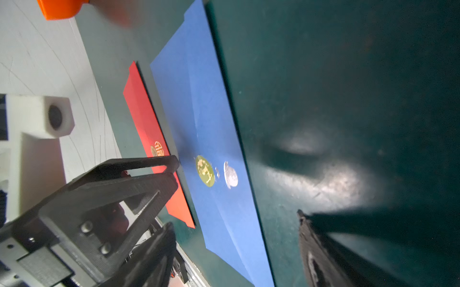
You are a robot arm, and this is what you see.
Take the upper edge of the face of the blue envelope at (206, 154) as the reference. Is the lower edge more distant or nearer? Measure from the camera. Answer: more distant
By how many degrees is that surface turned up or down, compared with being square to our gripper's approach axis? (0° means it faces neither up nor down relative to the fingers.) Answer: up by 2°
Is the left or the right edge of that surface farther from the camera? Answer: left
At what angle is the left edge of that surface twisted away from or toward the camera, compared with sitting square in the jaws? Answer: away by 43°
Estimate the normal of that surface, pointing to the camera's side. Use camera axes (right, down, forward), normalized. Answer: x=-0.71, y=0.31, z=-0.64
